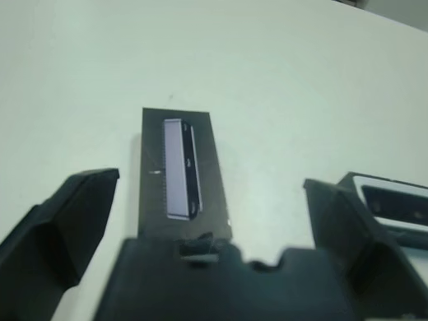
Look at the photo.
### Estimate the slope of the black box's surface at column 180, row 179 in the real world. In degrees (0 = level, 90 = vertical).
1°.

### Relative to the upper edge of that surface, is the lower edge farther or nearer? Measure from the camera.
Nearer.

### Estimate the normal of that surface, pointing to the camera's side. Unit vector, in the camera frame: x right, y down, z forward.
[0.17, -0.64, -0.75]

